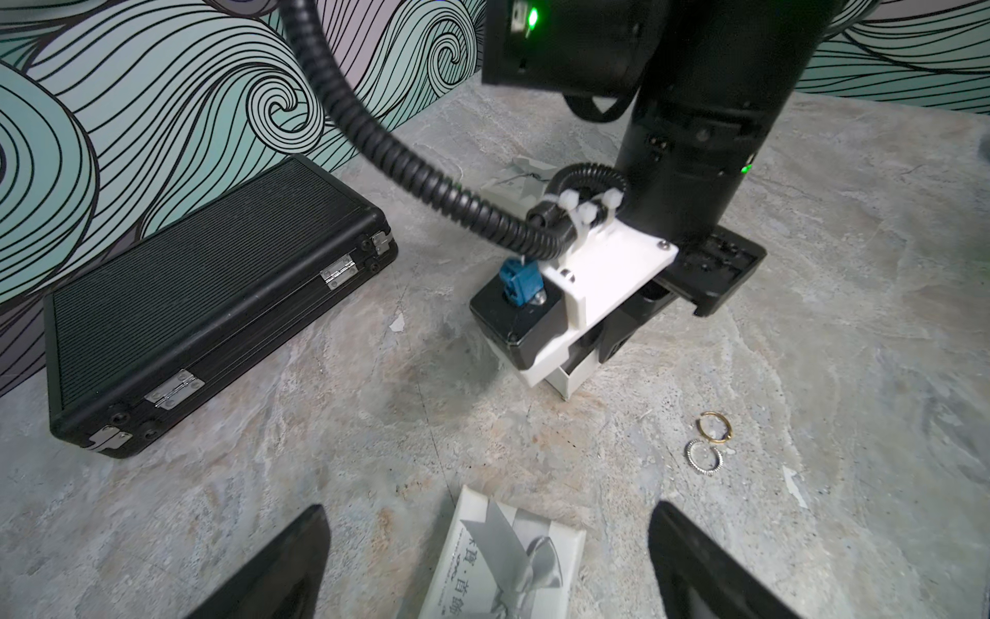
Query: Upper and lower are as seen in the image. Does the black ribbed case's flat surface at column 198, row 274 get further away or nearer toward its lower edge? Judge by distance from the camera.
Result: nearer
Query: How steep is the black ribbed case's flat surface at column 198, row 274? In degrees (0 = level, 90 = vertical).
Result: 1 degree
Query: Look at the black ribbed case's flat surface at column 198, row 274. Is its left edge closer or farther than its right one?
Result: farther
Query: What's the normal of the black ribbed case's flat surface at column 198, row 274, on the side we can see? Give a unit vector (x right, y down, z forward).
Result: [-0.13, -0.61, -0.78]
